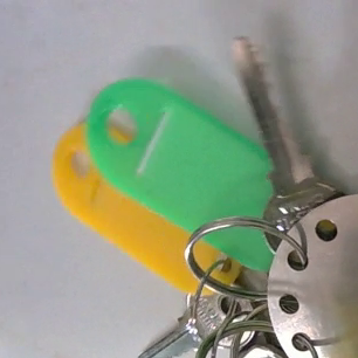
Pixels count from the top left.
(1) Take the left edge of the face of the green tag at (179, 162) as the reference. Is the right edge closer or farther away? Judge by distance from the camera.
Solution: Closer.
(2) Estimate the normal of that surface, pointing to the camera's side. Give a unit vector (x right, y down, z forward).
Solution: (-0.42, 0.02, -0.91)
